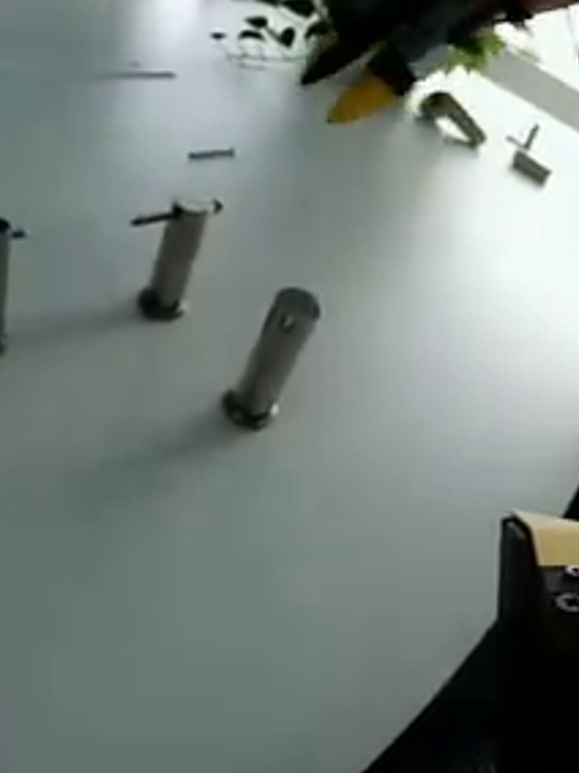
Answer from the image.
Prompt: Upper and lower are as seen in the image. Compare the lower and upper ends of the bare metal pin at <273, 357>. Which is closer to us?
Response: The upper end

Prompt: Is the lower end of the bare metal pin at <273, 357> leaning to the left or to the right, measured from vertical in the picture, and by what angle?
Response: To the left by 25 degrees

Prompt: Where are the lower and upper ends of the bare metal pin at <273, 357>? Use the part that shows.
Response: <240, 424> and <304, 290>

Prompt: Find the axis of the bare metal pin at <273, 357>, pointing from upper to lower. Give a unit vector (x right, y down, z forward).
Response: [-0.36, 0.69, 0.63]

